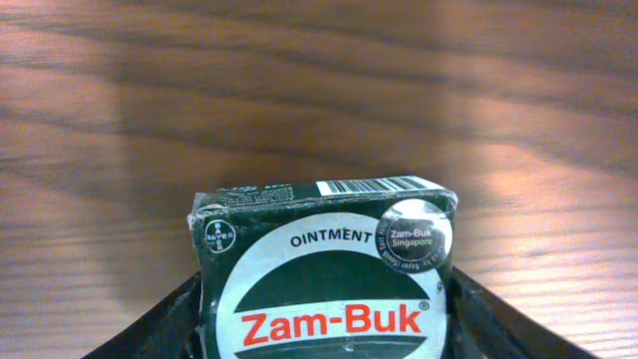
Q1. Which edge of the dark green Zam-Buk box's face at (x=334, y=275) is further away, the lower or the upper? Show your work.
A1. Normal (right, down, forward): (0.09, 0.09, -0.99)
Result: Lower.

